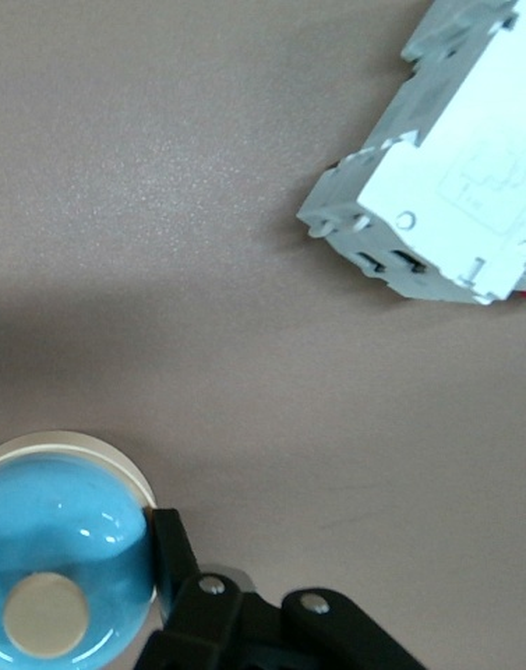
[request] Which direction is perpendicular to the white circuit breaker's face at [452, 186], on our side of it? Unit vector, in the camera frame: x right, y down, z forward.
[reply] (0.33, 0.12, -0.94)
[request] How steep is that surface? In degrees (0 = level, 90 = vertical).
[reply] 0°
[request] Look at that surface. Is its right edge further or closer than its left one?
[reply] further
